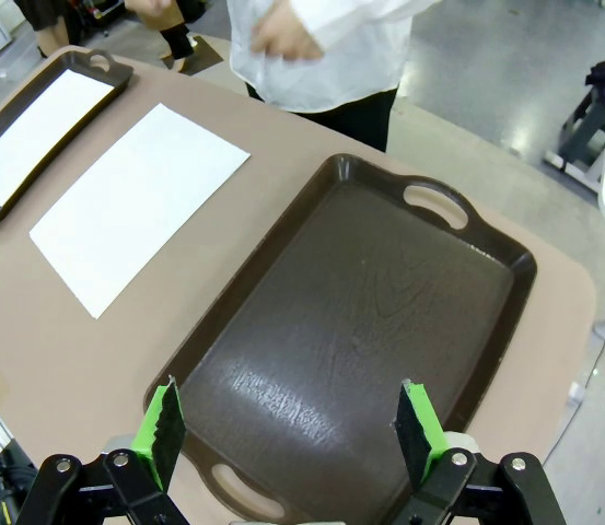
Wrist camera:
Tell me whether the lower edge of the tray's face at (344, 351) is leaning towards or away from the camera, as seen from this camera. towards
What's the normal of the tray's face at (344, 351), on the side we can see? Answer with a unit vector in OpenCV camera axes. x=-0.06, y=-0.41, z=-0.91
